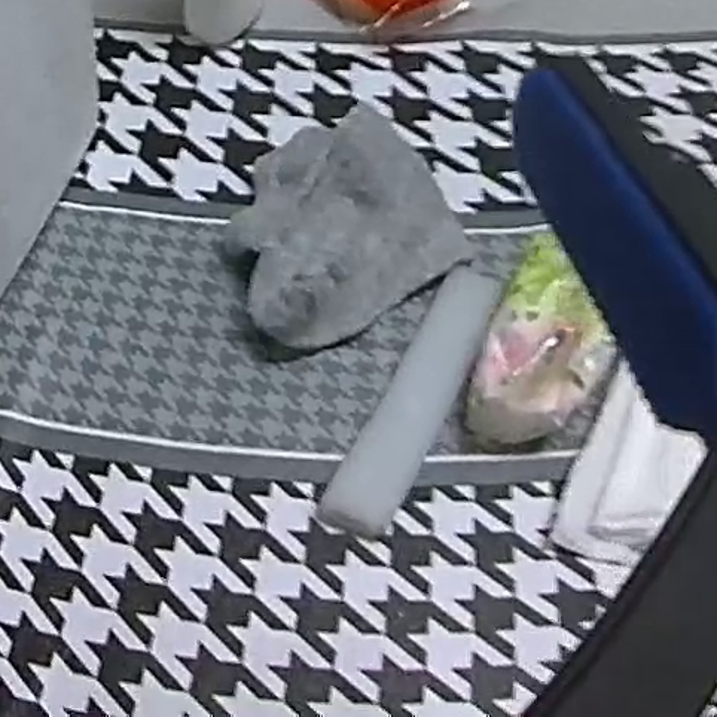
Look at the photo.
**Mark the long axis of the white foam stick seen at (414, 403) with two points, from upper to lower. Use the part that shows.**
(476, 269) and (344, 532)

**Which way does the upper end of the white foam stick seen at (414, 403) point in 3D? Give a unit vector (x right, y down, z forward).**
x=0.38, y=-0.75, z=0.55

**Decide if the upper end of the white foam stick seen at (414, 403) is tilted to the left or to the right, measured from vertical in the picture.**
To the right.

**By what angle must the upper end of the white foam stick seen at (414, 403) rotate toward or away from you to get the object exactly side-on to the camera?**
Turn it toward me by 33°.

